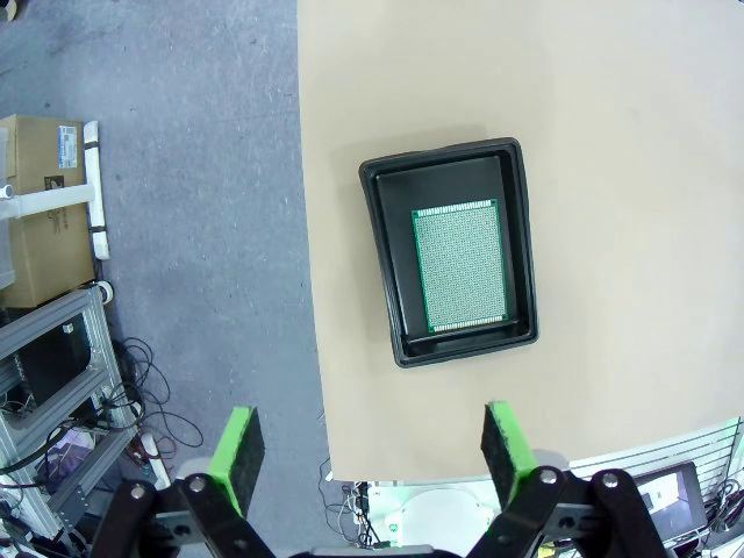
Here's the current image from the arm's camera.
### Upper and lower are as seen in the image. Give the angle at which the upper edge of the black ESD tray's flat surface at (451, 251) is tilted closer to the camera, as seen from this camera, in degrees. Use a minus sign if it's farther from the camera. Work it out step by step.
Normal (right, down, forward): (-0.02, 0.28, -0.96)
Result: 13

